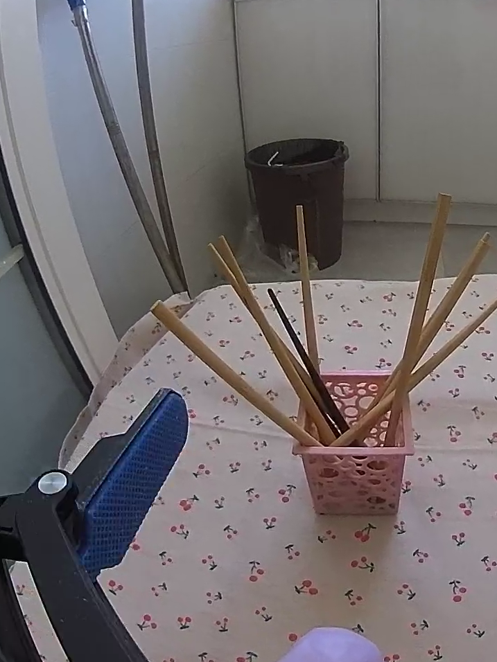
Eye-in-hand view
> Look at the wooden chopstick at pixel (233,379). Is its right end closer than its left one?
No
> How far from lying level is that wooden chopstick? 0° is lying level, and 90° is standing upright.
58 deg
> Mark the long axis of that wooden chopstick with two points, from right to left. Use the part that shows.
(317,449) and (154,304)
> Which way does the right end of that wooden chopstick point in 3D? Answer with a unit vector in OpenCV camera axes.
x=0.65, y=0.65, z=0.39
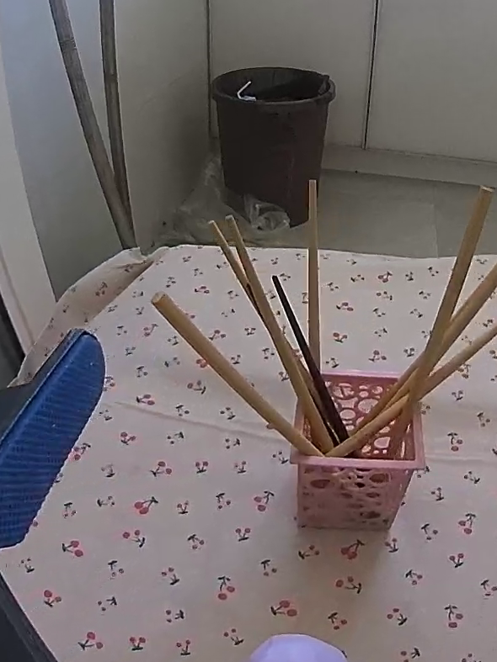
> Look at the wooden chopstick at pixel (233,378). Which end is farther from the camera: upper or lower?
Lower
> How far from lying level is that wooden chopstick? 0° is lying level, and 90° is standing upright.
58 deg
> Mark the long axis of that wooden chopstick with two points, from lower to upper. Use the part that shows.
(315,457) and (156,295)
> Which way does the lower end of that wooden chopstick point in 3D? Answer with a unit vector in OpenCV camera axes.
x=0.56, y=0.65, z=0.52
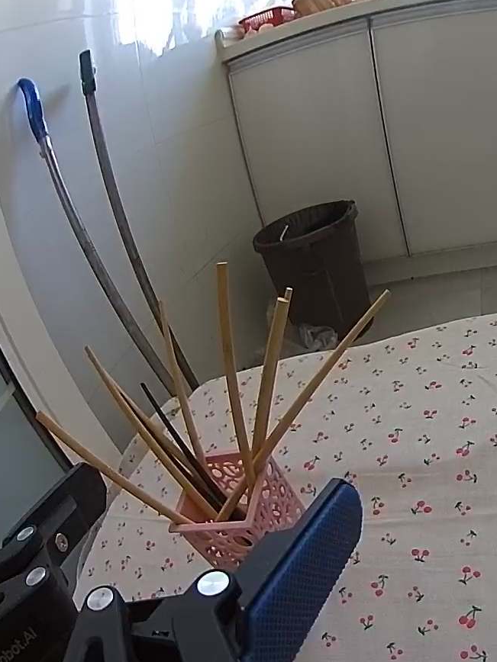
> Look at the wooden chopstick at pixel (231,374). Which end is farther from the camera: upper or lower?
Lower
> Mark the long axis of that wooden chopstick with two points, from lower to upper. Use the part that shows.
(253,485) and (221,262)
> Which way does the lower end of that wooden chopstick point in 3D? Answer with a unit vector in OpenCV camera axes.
x=0.10, y=0.97, z=0.21
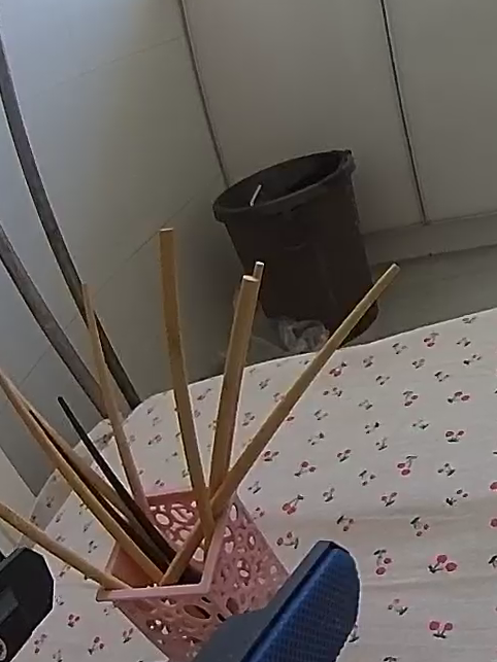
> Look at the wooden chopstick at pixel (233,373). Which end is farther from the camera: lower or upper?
Lower
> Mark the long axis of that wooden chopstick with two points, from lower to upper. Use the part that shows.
(218,487) and (256,260)
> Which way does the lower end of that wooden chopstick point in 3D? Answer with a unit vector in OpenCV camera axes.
x=-0.19, y=0.92, z=0.33
